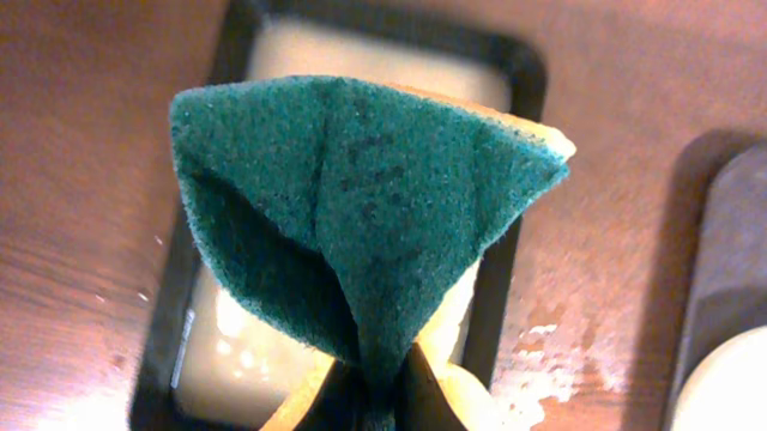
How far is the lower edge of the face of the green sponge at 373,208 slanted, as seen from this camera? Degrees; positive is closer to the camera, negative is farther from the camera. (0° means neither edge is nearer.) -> 2
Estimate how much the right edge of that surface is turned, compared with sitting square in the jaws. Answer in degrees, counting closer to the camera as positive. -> 3
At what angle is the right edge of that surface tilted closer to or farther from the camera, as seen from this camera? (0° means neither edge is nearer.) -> Closer to the camera by 4°.
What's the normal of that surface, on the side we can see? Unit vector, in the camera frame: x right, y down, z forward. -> (-0.05, -0.03, -1.00)
